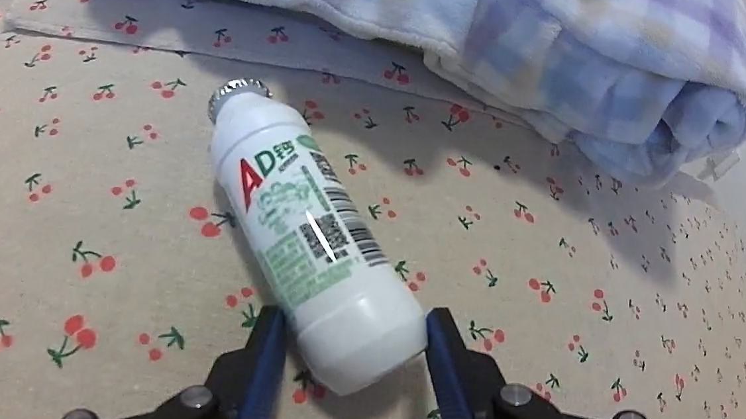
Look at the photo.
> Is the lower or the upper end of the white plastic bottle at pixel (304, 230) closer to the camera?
Lower.
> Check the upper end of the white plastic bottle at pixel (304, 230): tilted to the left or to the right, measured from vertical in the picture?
Left.
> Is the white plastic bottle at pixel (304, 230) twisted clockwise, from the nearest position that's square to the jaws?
No.
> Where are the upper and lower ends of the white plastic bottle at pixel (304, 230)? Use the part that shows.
(229, 82) and (385, 375)
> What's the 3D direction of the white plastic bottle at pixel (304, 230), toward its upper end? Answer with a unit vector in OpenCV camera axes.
x=-0.50, y=-0.81, z=0.32
